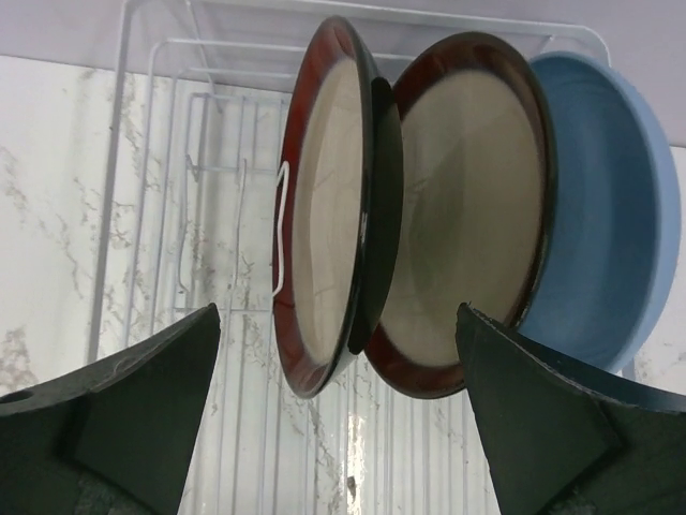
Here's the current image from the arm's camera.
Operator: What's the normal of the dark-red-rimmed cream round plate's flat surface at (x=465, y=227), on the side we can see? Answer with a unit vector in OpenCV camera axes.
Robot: [-0.95, -0.11, -0.30]
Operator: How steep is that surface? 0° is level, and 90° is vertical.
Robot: 78 degrees
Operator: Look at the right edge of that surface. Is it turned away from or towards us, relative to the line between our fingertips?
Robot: towards
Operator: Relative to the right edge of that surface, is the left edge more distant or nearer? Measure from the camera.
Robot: more distant
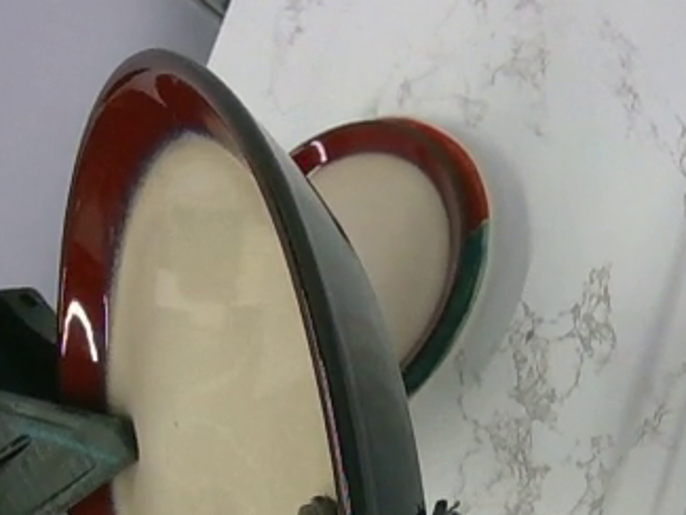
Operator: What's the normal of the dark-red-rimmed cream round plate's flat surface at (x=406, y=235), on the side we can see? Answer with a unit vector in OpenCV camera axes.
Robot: [-0.64, -0.32, -0.70]
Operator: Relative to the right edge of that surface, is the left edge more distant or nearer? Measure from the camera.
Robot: more distant
